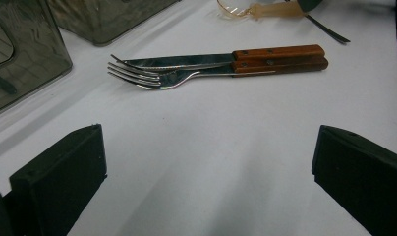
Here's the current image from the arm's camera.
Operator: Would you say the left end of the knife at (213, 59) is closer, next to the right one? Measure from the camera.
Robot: Yes.
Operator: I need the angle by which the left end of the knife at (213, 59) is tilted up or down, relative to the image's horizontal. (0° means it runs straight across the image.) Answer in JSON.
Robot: {"direction": "down", "degrees": 5}
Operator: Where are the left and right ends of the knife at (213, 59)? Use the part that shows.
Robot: (114, 68) and (325, 49)
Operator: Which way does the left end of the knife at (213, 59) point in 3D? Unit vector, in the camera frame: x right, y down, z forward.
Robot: [-0.98, 0.12, -0.17]
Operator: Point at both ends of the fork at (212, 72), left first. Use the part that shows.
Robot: (110, 83) and (327, 60)
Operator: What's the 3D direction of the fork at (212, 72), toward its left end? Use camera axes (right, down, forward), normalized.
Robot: [-0.97, 0.14, -0.19]
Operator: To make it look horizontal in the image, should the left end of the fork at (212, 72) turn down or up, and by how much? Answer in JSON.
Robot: {"turn": "up", "degrees": 6}
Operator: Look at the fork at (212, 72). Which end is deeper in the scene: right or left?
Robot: Right.
